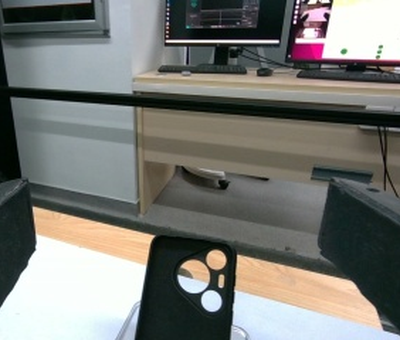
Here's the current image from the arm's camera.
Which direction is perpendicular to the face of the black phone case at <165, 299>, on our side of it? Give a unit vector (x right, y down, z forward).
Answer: (-0.06, -0.38, -0.92)
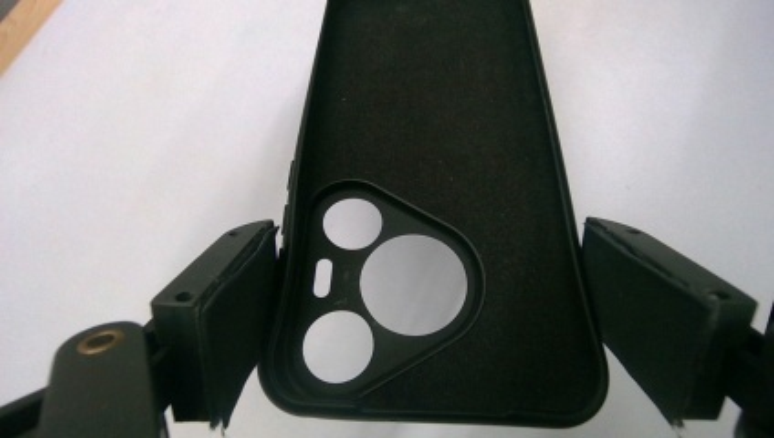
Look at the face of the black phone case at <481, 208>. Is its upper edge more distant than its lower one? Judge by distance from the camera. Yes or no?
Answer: yes
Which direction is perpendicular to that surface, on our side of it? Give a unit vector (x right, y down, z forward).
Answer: (-0.11, -0.47, -0.88)
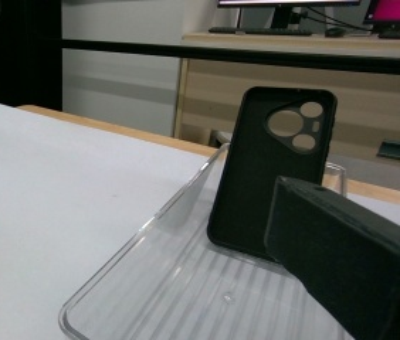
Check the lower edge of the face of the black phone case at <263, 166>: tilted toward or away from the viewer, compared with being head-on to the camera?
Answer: toward the viewer
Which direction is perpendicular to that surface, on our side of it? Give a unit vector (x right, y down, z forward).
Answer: (-0.06, -0.37, -0.92)
